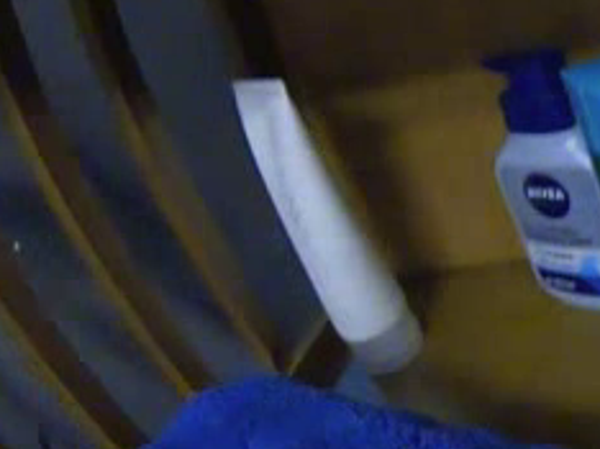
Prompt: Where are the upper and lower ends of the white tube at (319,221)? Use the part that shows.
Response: (251,73) and (402,367)

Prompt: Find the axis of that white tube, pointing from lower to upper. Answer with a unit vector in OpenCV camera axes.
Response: [-0.44, -0.82, -0.36]

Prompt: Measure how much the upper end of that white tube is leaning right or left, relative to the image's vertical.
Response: left by 27°

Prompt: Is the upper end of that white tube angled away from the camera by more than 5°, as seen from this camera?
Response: no

